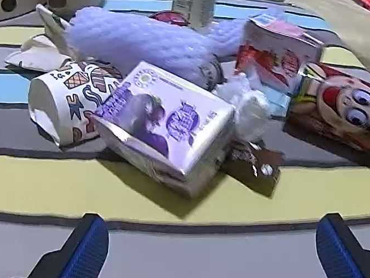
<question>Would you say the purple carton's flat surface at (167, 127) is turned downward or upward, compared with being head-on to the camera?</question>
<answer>up</answer>
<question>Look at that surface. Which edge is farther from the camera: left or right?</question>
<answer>left</answer>
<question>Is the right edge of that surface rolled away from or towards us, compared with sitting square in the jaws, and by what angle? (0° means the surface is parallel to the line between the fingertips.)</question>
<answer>4° towards</answer>
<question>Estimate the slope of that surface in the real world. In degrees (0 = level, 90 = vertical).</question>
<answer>23°</answer>
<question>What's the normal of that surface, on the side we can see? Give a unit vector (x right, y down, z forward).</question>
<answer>x=-0.14, y=-0.49, z=-0.86</answer>
